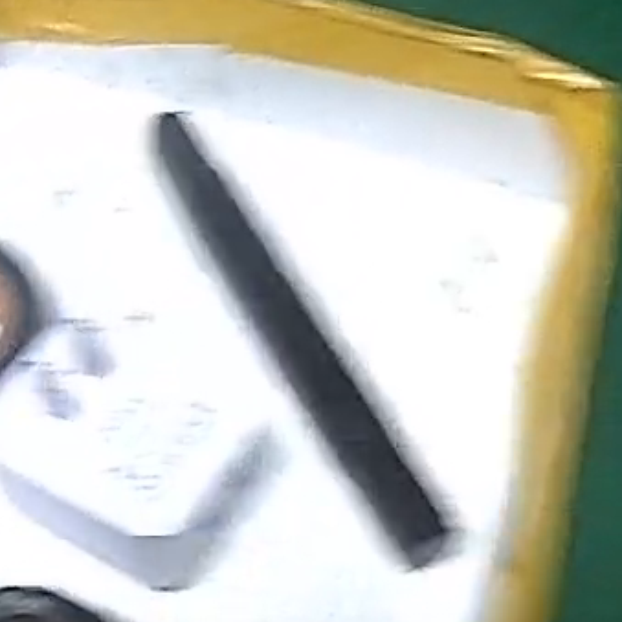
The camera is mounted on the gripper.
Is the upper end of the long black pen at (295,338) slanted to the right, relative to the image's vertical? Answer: no
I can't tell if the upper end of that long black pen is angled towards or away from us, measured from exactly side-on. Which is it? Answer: away from us
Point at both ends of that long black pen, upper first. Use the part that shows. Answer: (156,117) and (437,557)
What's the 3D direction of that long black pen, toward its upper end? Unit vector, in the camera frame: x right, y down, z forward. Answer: [-0.44, -0.67, 0.60]
